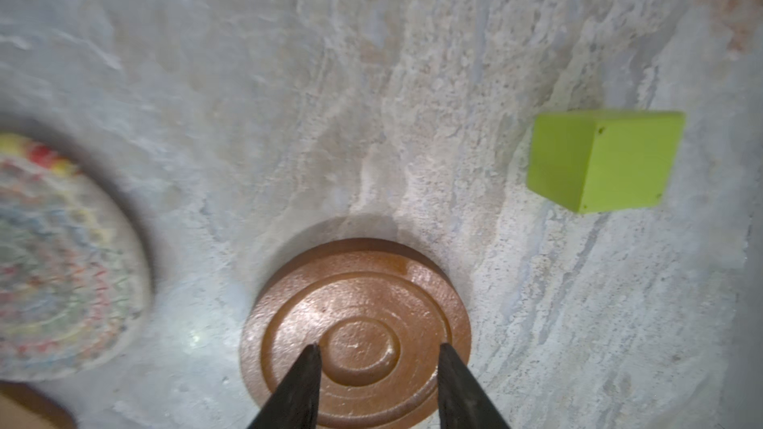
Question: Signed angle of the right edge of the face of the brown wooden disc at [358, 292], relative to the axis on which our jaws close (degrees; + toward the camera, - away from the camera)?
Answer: -6

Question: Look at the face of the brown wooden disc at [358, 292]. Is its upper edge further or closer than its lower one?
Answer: Closer

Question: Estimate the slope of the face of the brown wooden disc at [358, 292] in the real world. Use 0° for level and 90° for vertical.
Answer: 1 degree

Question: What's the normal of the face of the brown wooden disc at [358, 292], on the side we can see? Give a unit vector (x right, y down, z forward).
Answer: [0.11, 0.36, -0.92]

